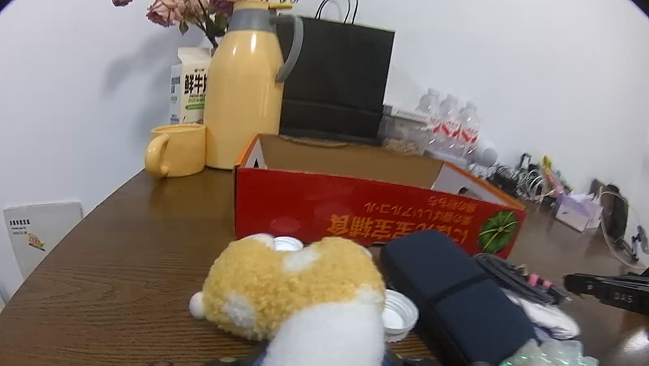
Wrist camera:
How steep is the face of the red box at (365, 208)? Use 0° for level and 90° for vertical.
88 degrees
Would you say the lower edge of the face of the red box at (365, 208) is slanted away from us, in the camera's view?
Yep
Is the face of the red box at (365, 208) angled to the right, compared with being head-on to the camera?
Yep
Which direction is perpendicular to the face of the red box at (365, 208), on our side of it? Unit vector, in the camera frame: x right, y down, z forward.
[0.12, 0.34, -0.93]
